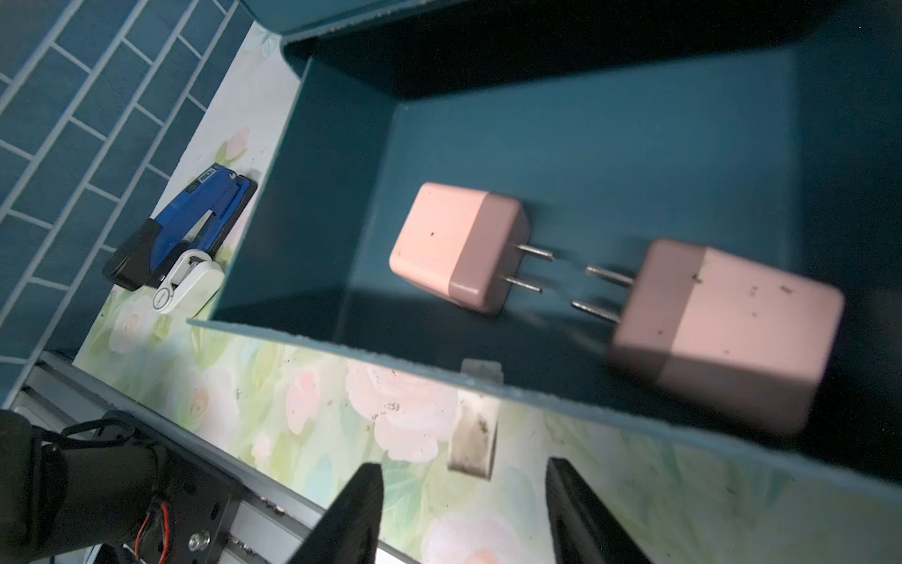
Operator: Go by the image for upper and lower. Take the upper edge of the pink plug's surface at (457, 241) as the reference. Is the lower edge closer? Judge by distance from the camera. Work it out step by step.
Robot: Normal (right, down, forward): (-0.34, -0.24, -0.91)
Result: Yes
